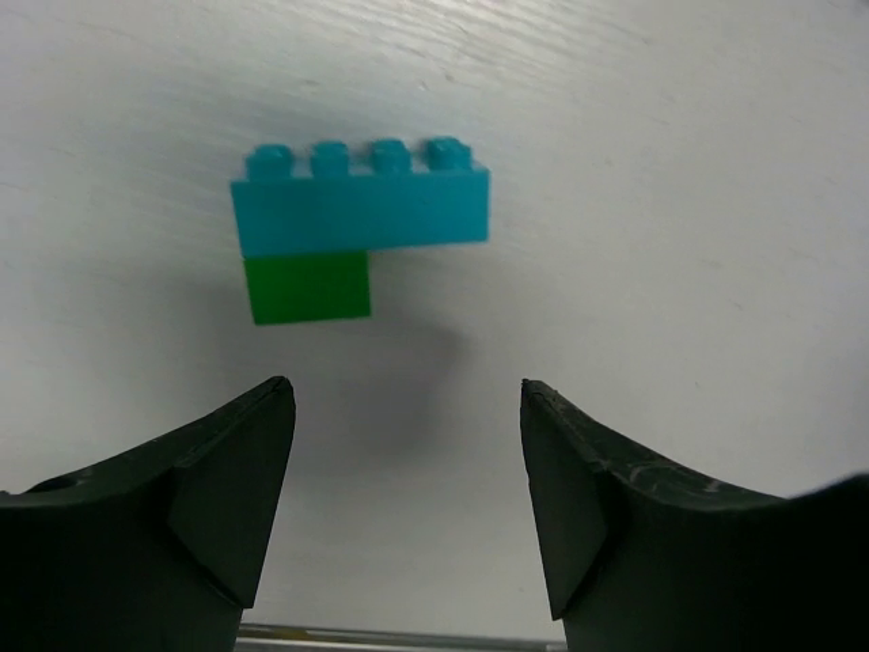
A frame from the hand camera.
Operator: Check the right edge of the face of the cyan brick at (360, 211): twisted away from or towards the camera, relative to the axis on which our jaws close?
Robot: away
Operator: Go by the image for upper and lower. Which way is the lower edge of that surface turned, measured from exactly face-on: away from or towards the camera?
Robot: away
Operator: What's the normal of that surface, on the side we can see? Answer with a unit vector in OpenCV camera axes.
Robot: (0.16, 0.41, -0.90)
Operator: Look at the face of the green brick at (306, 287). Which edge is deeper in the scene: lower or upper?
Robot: lower
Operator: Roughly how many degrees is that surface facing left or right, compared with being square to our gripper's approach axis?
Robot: right by 10°
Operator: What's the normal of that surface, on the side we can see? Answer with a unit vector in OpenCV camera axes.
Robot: (0.17, 0.45, -0.88)
